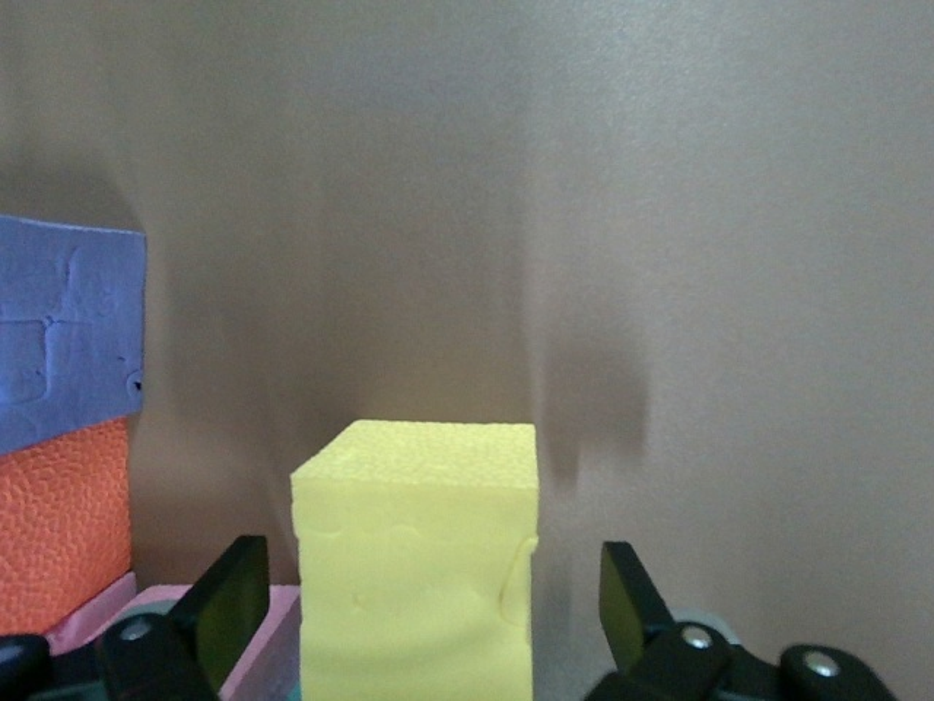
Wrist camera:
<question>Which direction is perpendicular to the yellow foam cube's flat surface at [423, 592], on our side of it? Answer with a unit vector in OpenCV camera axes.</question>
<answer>x=-0.05, y=0.11, z=-0.99</answer>
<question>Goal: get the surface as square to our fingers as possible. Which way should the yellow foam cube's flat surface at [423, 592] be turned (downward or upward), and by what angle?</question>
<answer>Turn it 2 degrees up</answer>
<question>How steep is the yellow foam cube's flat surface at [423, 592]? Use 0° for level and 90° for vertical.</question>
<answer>2 degrees</answer>
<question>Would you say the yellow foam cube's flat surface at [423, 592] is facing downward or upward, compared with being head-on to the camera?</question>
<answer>Down</answer>
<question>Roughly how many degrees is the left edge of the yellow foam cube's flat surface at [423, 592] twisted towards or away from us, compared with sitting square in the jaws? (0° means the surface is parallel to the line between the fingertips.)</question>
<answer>2 degrees away</answer>
